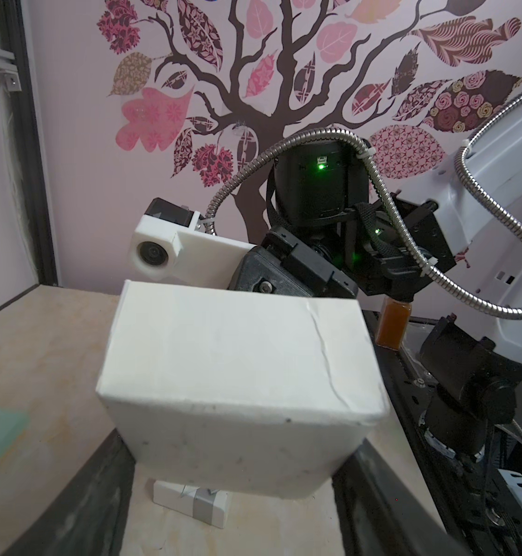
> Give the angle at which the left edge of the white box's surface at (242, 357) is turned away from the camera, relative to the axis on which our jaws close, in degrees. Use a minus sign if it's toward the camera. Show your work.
Normal (right, down, forward): x=0.10, y=-0.61, z=-0.79
Line between the fingertips: x=0.99, y=-0.01, z=0.10
Result: -1
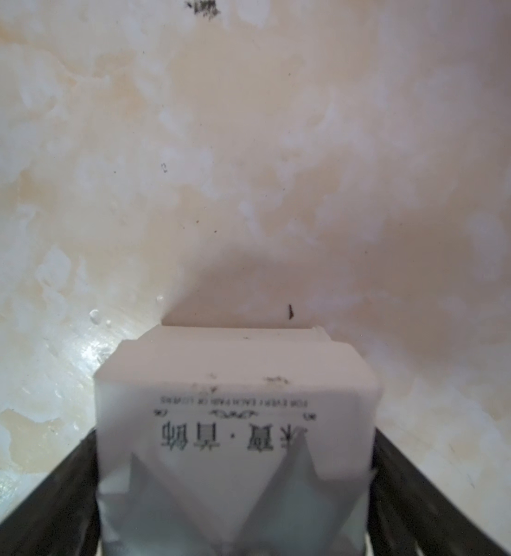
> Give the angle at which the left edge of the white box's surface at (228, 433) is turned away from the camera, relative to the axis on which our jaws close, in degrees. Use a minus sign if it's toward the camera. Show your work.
Normal (right, down, forward): x=0.04, y=0.16, z=-0.99
Line between the fingertips: x=1.00, y=0.01, z=0.07
Result: 2
